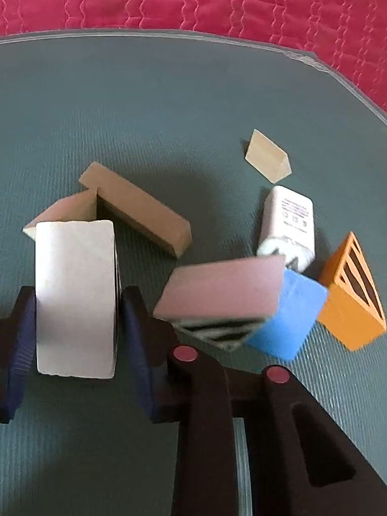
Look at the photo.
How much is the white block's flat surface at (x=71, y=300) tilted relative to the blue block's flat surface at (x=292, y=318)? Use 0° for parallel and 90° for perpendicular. 14°
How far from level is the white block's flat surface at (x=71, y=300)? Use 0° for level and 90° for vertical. 33°
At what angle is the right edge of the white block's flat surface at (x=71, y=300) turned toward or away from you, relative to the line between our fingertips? toward me by 11°
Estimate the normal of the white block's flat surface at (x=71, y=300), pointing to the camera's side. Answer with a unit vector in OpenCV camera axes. [0.18, -0.02, -0.98]
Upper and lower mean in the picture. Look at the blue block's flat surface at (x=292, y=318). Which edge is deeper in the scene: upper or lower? the lower edge
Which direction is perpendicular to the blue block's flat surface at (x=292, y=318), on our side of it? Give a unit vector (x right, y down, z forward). [-0.04, 0.10, -0.99]
